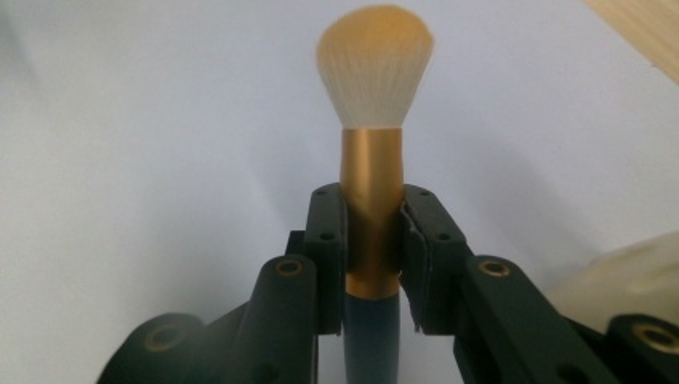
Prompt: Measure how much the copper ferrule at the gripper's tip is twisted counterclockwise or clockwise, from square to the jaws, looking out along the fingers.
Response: 2° counterclockwise

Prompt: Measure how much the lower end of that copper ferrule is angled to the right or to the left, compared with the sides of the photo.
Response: 0°

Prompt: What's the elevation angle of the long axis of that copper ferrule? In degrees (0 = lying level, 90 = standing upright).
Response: 35°

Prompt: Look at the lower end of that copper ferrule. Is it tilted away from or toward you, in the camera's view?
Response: away from me

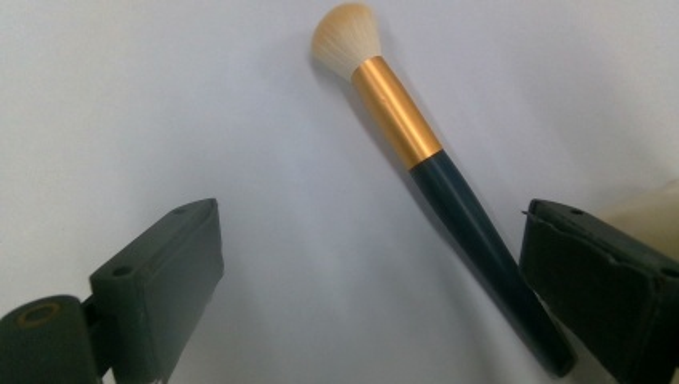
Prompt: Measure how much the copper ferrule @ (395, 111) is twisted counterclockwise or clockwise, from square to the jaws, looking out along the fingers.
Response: 34° counterclockwise

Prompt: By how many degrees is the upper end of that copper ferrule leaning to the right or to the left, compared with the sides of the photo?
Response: 33° to the left

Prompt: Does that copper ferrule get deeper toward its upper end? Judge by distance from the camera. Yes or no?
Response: yes

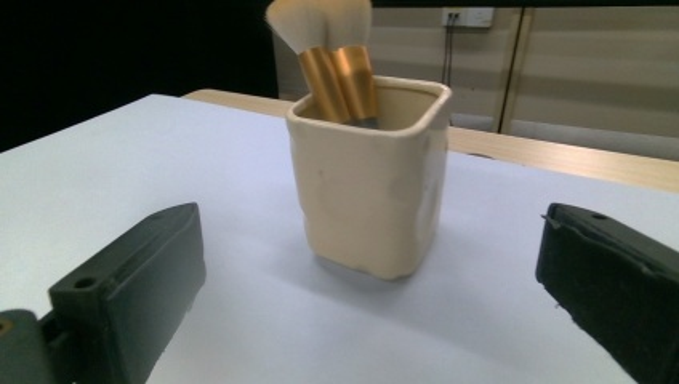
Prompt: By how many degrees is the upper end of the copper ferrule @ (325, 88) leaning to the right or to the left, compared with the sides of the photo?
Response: 22° to the left

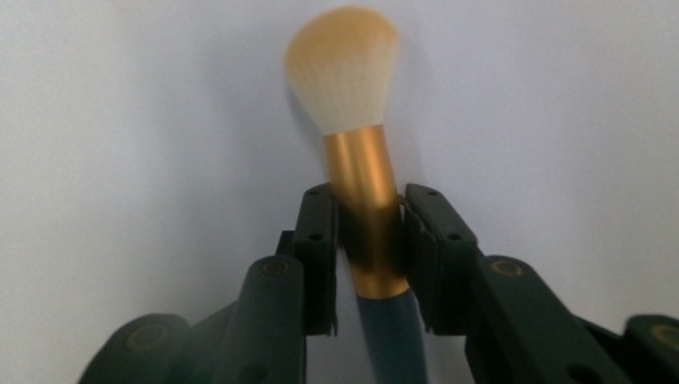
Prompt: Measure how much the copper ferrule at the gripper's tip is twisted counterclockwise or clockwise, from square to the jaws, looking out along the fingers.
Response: 11° counterclockwise

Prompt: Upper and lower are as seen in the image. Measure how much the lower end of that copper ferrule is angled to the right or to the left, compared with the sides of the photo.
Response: 10° to the right

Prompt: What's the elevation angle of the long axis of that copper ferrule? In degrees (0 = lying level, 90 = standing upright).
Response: 3°

